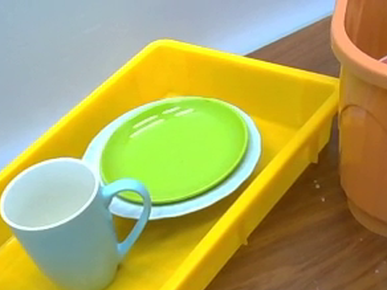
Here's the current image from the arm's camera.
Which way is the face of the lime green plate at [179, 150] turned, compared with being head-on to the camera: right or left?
left
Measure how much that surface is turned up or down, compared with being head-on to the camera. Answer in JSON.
{"direction": "up", "degrees": 48}
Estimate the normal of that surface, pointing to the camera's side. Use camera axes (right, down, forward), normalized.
[-0.20, -0.74, -0.65]
